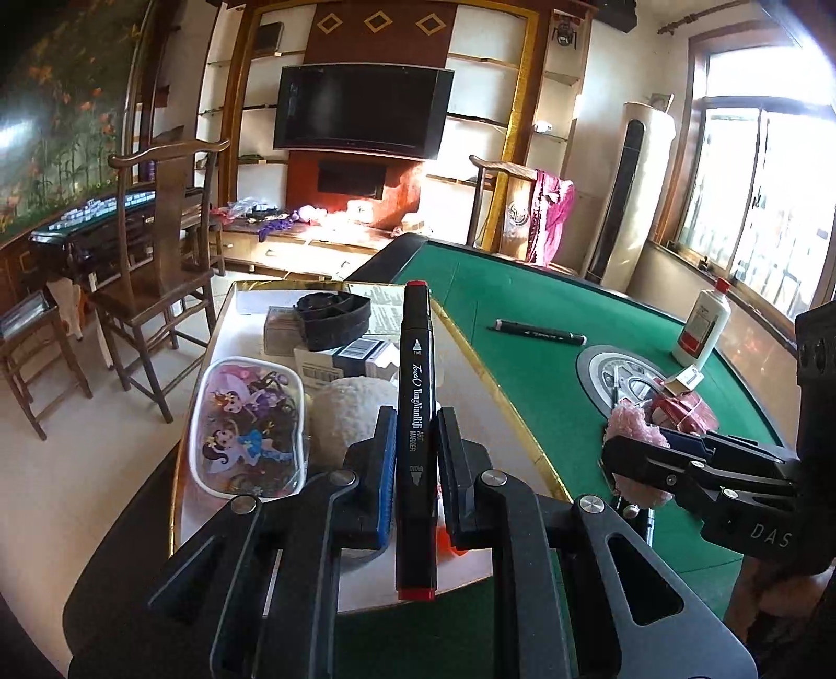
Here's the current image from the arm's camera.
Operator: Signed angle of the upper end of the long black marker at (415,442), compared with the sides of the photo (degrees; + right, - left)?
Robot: 0
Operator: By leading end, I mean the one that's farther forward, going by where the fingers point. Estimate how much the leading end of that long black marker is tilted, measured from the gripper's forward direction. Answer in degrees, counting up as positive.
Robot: 39
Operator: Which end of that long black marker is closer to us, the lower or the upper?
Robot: Lower.
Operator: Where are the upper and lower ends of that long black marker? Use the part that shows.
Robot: (416,281) and (415,600)
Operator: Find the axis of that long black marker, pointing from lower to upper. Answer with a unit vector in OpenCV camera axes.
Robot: (0.00, -0.81, 0.59)
